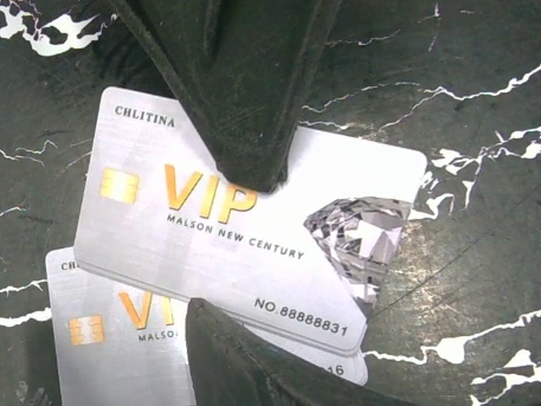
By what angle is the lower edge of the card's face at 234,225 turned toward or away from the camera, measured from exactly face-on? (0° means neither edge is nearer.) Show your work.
Normal (right, down, forward): (0.01, 0.02, -1.00)
Result: away from the camera by 3 deg
